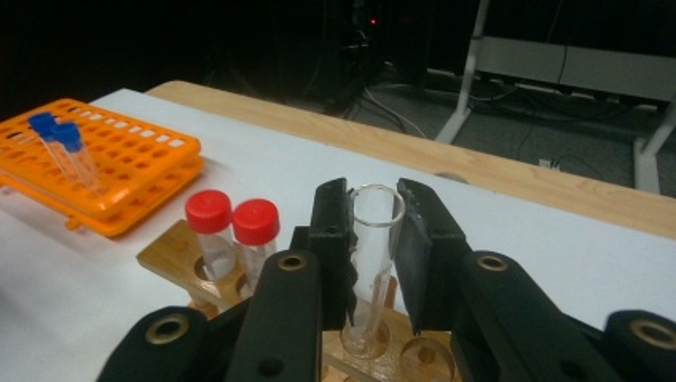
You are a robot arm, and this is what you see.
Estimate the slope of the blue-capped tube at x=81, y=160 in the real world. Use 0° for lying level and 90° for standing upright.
86°.

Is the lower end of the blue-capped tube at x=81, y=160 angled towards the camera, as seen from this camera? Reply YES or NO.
NO

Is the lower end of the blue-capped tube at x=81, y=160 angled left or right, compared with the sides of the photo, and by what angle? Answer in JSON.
{"direction": "right", "degrees": 28}

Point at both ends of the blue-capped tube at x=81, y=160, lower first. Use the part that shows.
x=99, y=195 and x=61, y=124

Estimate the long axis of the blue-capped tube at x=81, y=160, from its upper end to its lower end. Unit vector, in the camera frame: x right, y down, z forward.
[-0.04, 0.76, 0.65]

